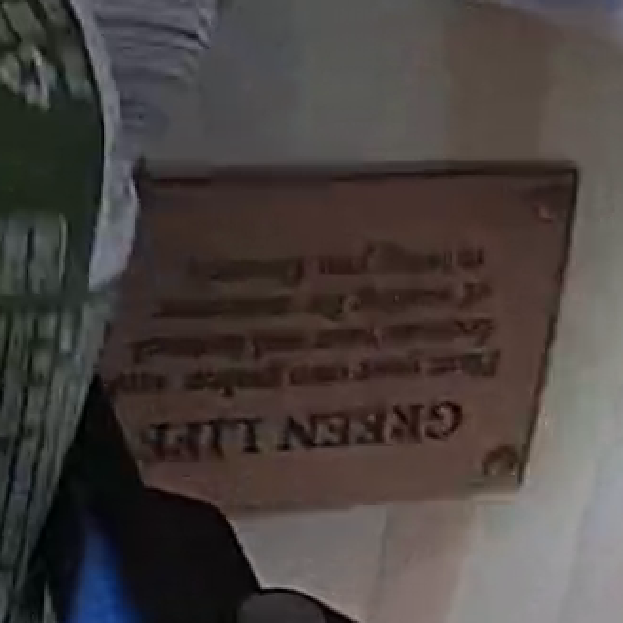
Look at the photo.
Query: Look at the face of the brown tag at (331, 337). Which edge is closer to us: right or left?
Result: the left edge
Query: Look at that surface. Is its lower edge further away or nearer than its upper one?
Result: further away
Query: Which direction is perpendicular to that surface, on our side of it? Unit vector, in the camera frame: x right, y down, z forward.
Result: [0.34, 0.39, -0.86]
